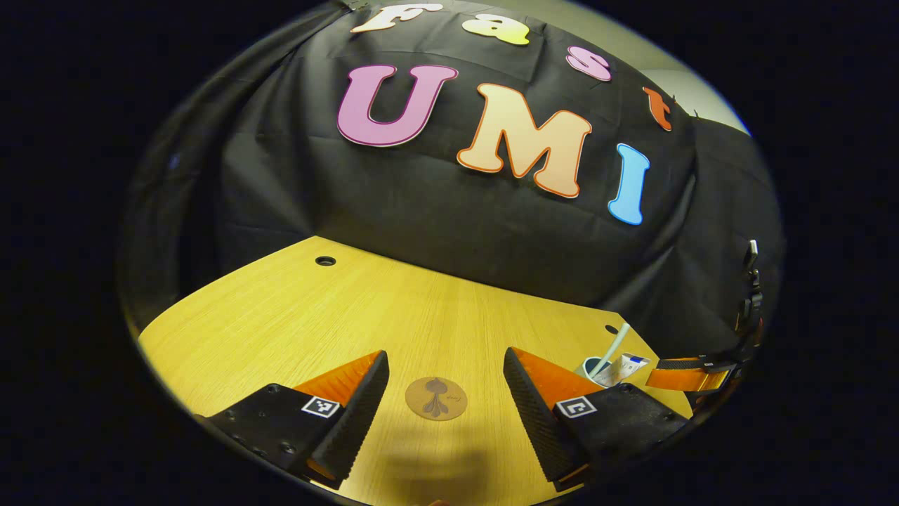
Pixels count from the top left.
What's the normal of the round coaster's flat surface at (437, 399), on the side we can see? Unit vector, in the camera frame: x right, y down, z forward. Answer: [0.31, -0.89, -0.35]
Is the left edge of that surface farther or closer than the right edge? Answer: Closer
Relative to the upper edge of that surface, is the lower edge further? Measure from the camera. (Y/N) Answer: N
